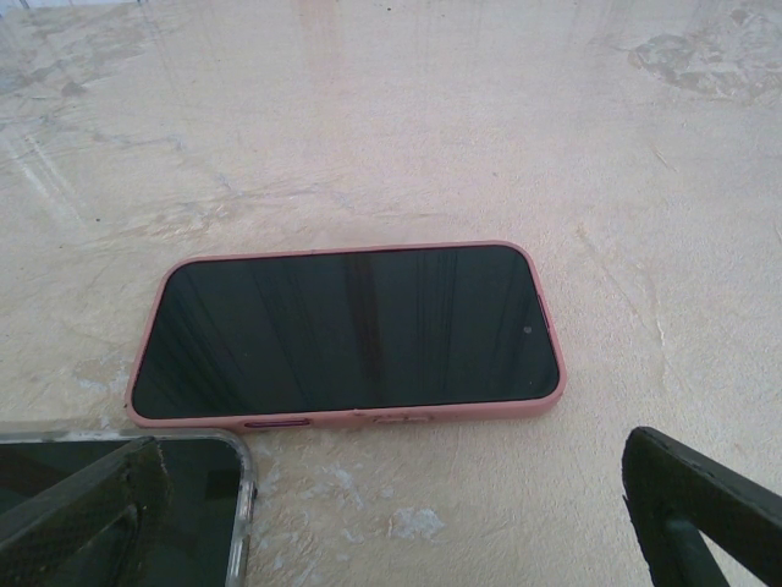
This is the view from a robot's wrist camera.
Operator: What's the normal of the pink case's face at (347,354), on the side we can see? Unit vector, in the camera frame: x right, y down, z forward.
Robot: (-0.03, -0.60, -0.80)
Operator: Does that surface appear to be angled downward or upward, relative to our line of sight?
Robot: up
